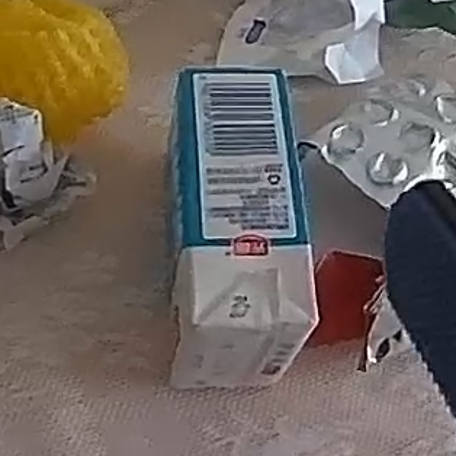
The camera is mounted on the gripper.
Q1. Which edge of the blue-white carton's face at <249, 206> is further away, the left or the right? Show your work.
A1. Normal (right, down, forward): x=0.14, y=-0.46, z=-0.88
Result: right

